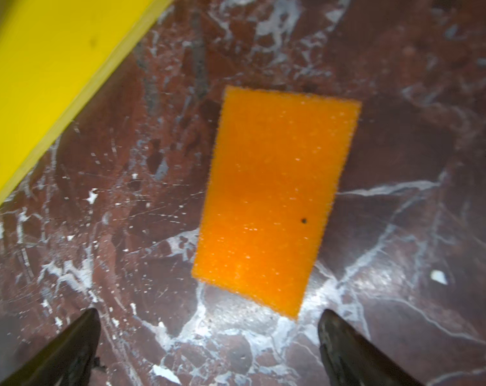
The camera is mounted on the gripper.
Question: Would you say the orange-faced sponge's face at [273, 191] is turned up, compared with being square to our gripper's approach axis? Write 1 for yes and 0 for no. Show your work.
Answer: Normal (right, down, forward): x=-0.22, y=0.13, z=-0.97
Fingers: x=-0.16, y=-0.44, z=0.88
Result: 1

